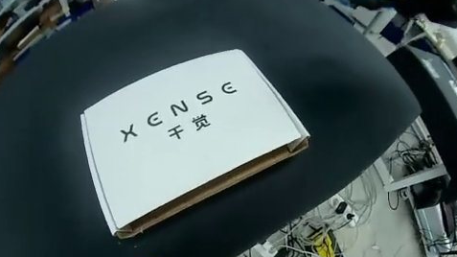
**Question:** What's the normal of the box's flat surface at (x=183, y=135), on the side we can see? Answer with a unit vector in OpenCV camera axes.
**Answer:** [0.12, -0.50, -0.86]

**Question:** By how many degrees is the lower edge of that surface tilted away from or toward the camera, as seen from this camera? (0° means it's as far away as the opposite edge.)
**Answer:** 28° toward

